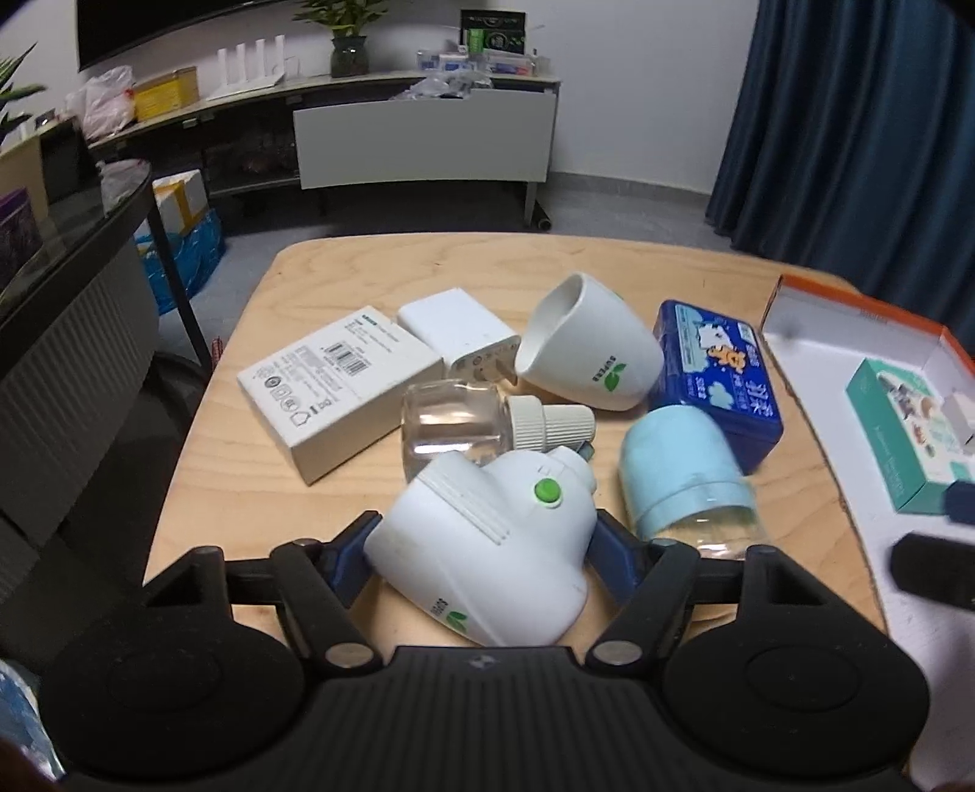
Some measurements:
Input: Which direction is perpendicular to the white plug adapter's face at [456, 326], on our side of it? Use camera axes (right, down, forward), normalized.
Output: [0.04, -0.71, -0.71]
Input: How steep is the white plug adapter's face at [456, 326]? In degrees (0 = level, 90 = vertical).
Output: 2°
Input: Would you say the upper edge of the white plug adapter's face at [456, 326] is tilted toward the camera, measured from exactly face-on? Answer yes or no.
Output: no
